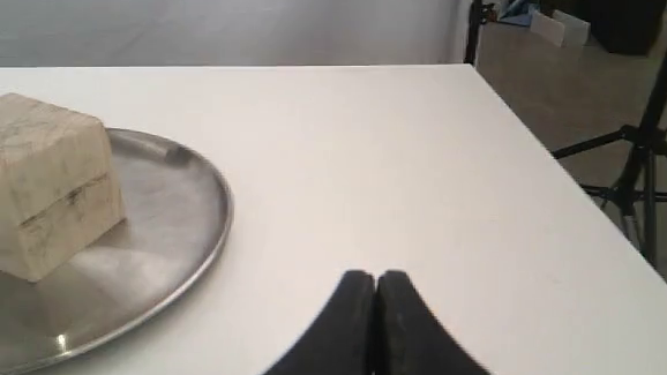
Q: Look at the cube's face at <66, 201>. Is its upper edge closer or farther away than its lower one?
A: Closer
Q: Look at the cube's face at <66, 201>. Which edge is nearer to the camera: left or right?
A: The left edge
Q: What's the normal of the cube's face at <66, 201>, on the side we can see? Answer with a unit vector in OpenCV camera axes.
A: x=0.89, y=0.26, z=-0.38
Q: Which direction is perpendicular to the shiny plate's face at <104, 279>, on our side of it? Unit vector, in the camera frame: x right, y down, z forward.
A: x=0.00, y=-0.83, z=-0.56
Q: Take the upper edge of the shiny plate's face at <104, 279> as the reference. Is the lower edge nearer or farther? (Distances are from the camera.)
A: Nearer
